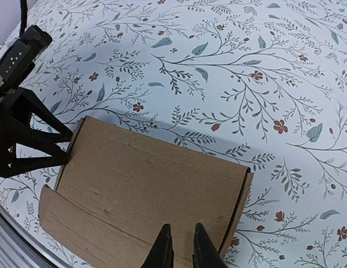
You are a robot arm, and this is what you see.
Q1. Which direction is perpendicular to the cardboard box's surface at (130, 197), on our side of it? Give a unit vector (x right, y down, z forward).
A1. [-0.18, -0.33, -0.92]

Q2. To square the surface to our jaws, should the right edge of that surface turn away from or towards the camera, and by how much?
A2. Turn it away from the camera by 8°.

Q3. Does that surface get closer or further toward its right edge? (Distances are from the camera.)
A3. Closer.

